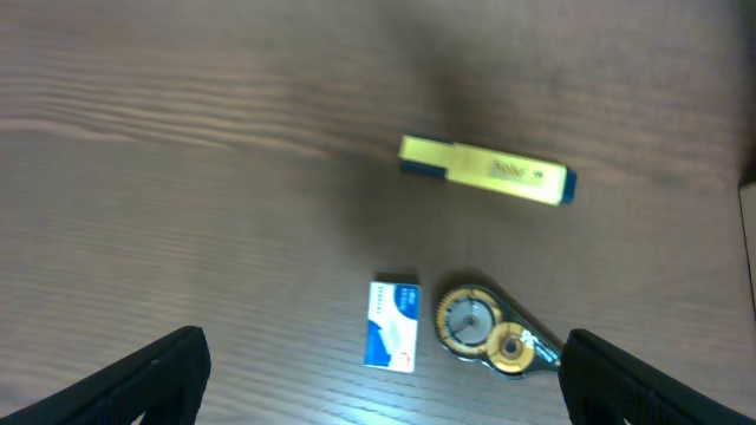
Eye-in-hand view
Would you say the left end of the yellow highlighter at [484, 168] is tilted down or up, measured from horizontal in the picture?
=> up
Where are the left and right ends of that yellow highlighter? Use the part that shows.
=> [401, 150] and [575, 188]
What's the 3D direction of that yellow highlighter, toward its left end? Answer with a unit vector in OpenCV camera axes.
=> (-0.97, -0.22, 0.10)
